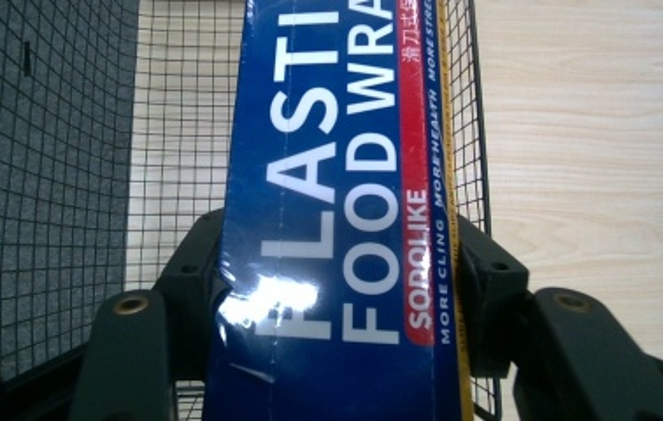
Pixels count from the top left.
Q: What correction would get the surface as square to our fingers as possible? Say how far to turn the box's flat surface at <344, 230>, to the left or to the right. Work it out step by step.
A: Normal (right, down, forward): x=-0.02, y=-0.26, z=-0.97
Fingers: x=-0.10, y=-0.30, z=0.95
Result: Turn it to the right by 8 deg.
